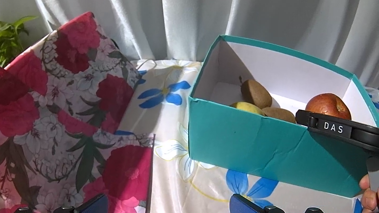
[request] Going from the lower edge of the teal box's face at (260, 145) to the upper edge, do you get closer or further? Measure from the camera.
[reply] closer
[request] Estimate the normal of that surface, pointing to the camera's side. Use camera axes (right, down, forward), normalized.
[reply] x=-0.29, y=0.64, z=-0.71
